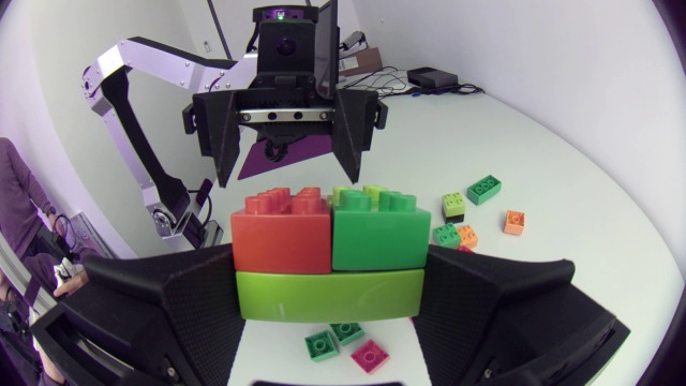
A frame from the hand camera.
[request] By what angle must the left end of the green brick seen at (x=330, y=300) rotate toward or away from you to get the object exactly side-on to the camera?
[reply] 0 degrees
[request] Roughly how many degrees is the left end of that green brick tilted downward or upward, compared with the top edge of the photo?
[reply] 1 degree downward
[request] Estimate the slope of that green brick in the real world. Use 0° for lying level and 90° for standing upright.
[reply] 15 degrees
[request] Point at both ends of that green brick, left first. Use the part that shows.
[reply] (x=235, y=296) and (x=425, y=291)
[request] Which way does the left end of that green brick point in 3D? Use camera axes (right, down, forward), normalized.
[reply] x=-1.00, y=0.02, z=-0.06
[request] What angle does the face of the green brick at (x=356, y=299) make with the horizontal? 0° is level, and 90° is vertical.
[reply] 63 degrees
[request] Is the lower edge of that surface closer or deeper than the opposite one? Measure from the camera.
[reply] Deeper
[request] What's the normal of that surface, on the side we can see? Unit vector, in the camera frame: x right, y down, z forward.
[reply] x=0.10, y=0.16, z=-0.98
